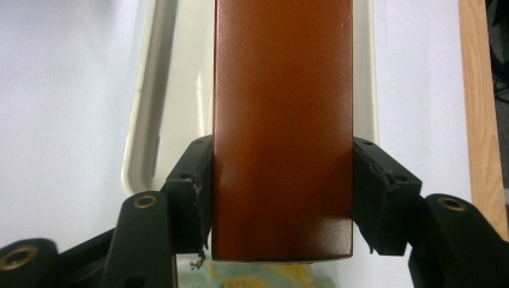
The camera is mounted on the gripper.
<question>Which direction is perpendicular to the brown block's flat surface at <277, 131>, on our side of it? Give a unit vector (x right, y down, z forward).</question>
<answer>(0.03, -0.04, -1.00)</answer>
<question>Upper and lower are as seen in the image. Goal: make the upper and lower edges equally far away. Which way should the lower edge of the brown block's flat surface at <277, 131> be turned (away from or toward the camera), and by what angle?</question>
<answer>turn it away from the camera by 5°</answer>
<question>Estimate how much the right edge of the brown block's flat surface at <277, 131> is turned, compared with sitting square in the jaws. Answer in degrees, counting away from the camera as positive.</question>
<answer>1</answer>
